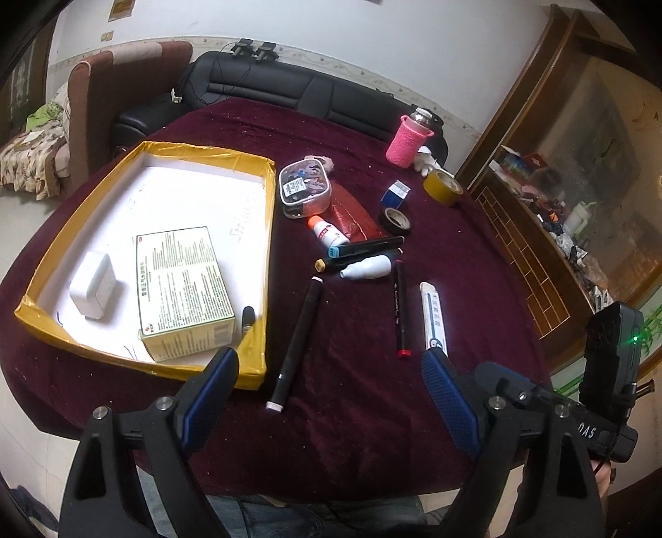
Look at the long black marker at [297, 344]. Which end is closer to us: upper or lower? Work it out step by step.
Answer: Ends: upper [320, 277]; lower [275, 411]
Axis, lower to upper (right, down, forward): x=0.20, y=-0.64, z=0.74
Result: lower
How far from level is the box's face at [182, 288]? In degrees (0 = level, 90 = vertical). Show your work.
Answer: Normal (right, down, forward): x=0.37, y=-0.65, z=-0.67
Up: x=0.36, y=-0.63, z=-0.69
Result: 2 degrees
